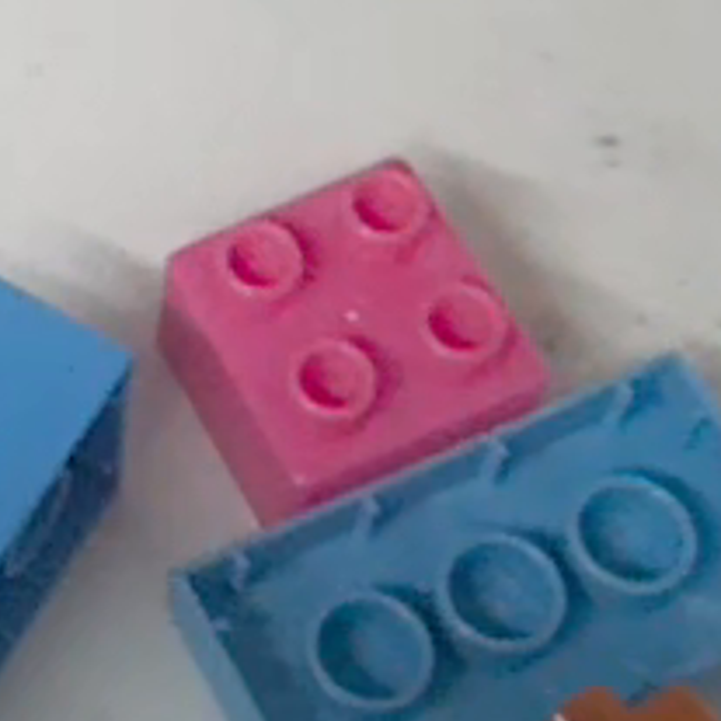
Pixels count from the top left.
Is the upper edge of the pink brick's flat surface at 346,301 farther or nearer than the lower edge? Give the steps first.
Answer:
Normal (right, down, forward): [0.12, -0.47, -0.88]
Result: farther
